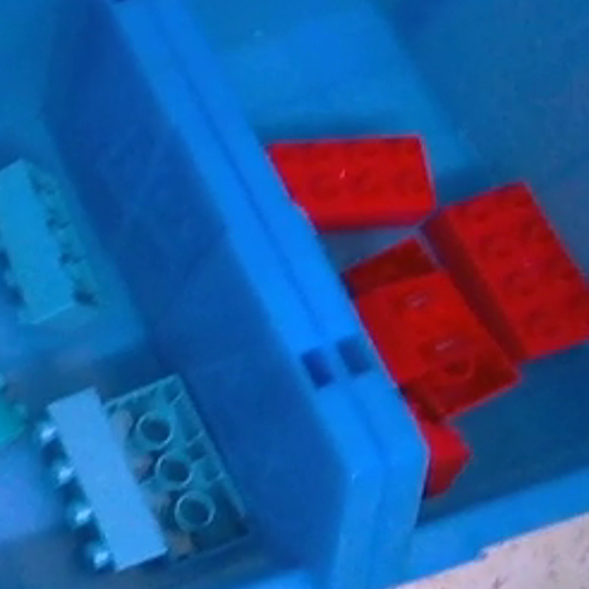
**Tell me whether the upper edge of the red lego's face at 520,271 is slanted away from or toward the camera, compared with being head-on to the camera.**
away from the camera

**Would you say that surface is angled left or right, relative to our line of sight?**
right

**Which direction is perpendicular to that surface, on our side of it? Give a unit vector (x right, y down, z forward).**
(0.27, -0.31, -0.91)

